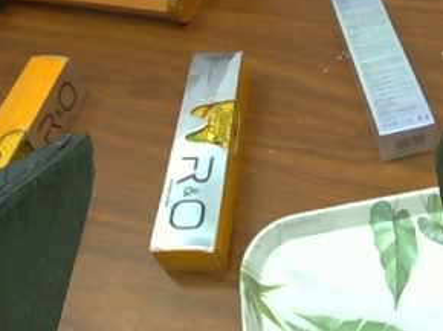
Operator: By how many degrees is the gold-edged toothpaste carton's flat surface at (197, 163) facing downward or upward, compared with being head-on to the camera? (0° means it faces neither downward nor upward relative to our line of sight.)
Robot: 33° upward
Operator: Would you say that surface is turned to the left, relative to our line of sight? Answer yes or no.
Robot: yes
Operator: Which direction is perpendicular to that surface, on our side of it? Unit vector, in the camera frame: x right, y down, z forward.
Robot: [-0.22, -0.53, -0.82]
